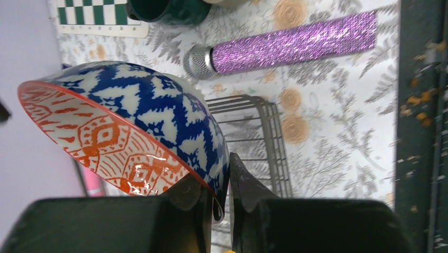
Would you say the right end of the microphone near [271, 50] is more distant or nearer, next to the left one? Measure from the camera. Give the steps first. Ends: right [376, 30]; left [183, 66]
Axis, left to right (right, down, forward): [0.87, -0.02, -0.49]
Result: Nearer.
